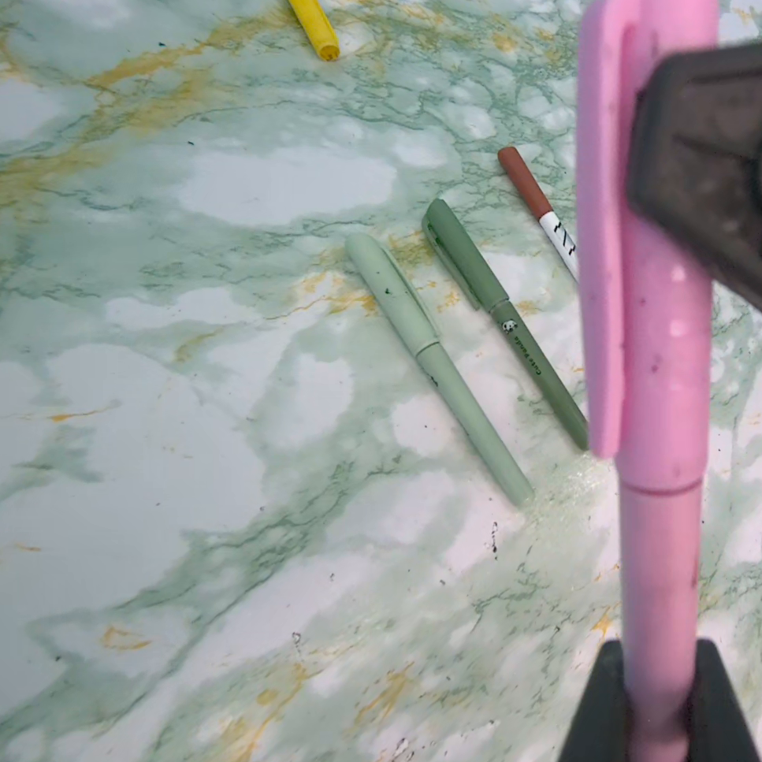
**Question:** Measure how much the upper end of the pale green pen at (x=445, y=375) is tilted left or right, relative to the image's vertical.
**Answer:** 32 degrees left

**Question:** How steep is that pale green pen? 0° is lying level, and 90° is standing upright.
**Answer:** 2 degrees

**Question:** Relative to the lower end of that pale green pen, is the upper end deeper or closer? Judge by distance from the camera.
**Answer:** deeper

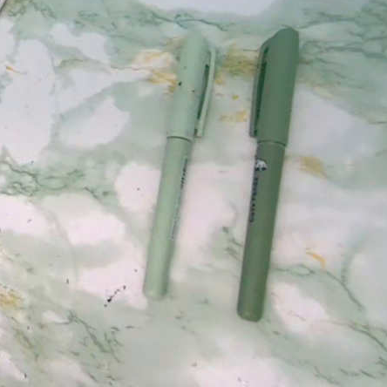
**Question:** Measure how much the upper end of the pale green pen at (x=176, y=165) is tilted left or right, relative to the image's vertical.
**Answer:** 12 degrees right

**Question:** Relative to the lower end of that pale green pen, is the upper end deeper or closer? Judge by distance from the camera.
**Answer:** deeper

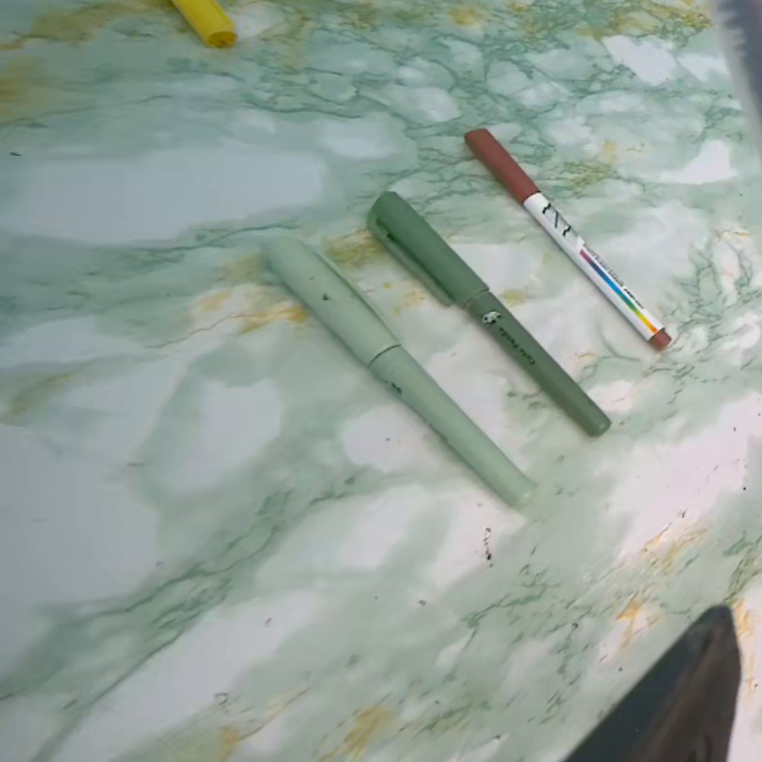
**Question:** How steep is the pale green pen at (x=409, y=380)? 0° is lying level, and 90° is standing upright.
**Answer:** 2 degrees

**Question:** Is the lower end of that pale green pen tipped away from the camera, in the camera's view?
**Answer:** no

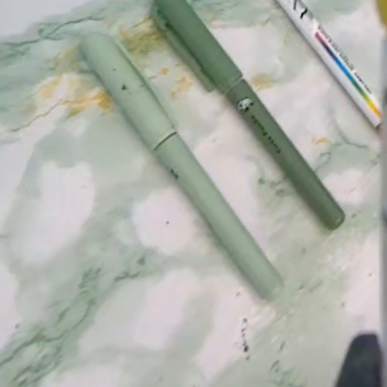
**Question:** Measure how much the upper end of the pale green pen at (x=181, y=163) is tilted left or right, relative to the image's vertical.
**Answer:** 36 degrees left

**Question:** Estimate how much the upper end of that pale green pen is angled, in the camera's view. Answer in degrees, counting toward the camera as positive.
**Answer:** -7

